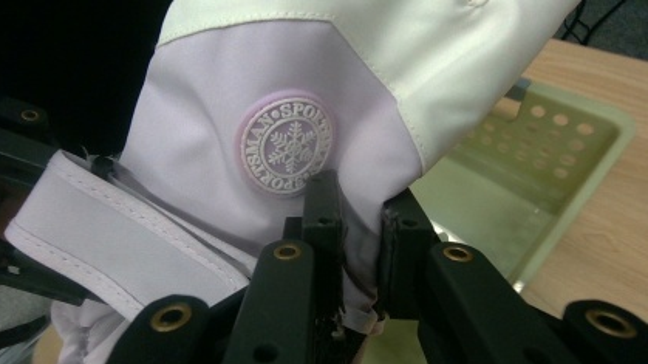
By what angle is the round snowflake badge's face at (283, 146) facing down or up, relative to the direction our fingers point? 5° down
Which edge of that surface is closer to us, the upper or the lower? The upper edge
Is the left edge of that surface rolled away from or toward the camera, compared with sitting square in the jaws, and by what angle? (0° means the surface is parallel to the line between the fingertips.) 12° toward the camera
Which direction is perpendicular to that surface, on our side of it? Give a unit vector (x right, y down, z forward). x=0.23, y=0.35, z=-0.91
